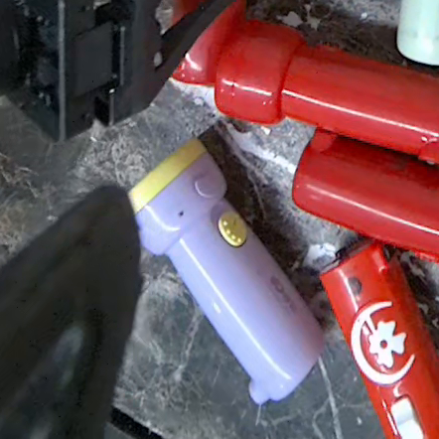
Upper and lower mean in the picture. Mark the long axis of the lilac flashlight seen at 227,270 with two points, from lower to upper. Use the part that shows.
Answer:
303,379 and 155,167
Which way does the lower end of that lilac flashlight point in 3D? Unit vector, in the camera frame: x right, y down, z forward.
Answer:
(0.63, 0.76, 0.12)
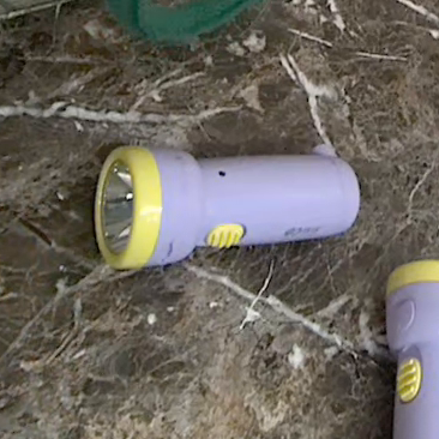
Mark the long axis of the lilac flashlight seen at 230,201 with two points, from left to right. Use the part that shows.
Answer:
95,214 and 359,189
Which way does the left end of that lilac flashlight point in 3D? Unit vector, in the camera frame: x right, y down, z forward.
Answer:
(-0.84, 0.06, -0.54)
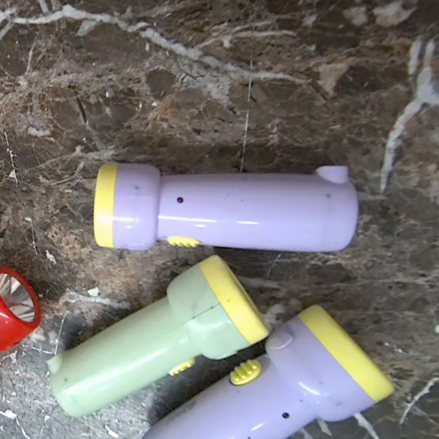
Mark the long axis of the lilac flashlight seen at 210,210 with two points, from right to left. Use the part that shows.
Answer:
357,215 and 94,206
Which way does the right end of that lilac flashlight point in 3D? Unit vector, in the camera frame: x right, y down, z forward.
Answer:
(0.98, 0.05, 0.19)
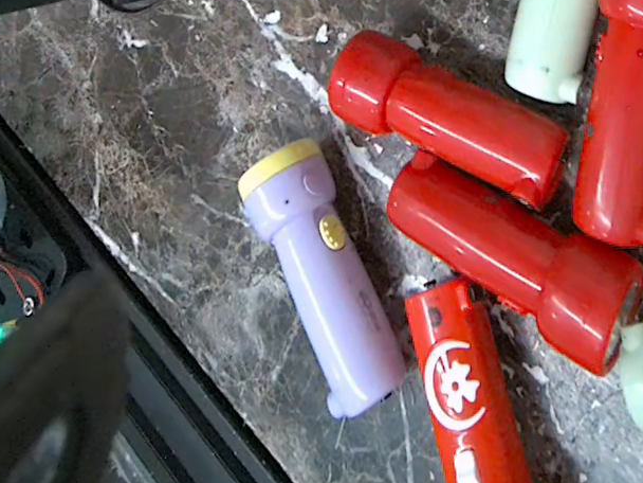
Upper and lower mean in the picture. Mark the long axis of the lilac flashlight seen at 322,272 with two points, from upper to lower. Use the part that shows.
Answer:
271,155 and 379,402
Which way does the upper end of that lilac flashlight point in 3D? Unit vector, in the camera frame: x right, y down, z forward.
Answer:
(-0.47, -0.88, 0.04)
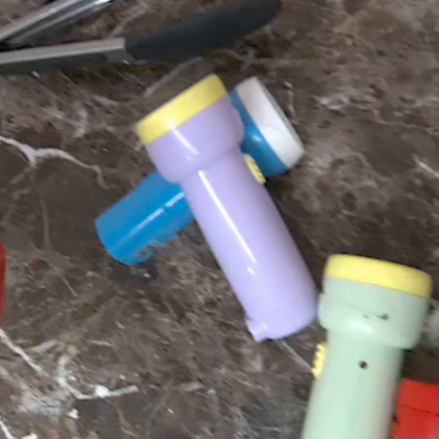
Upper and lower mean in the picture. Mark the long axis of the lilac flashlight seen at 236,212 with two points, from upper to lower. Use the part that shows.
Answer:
174,97 and 300,329
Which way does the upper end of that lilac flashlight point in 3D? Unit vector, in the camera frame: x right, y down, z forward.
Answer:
(-0.50, -0.85, -0.20)
